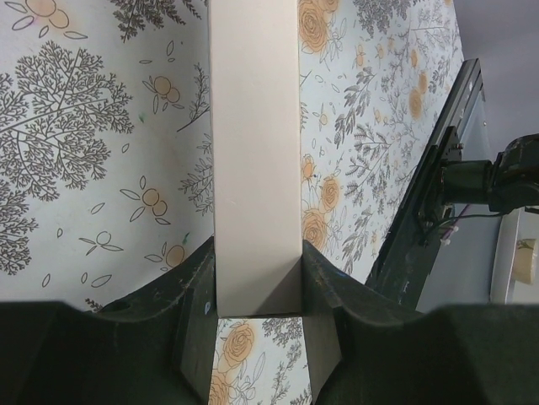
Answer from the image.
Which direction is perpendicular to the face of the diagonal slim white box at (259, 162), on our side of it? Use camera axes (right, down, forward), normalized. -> [0.11, 0.04, -0.99]
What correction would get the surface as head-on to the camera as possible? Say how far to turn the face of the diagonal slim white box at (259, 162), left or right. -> turn it left by 5°
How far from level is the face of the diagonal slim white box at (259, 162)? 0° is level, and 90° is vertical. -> 39°
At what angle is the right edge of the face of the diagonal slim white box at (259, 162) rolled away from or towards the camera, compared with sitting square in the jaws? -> away by 5°
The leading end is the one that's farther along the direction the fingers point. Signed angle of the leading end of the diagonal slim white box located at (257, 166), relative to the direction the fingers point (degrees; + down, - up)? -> -43
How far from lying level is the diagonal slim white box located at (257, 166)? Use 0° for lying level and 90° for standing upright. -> 1°
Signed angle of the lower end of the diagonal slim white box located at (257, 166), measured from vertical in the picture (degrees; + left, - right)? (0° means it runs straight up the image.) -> 0
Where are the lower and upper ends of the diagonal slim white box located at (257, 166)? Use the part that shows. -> (258, 316) and (255, 0)
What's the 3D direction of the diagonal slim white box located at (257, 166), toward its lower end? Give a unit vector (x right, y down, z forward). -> [0.01, 1.00, 0.04]
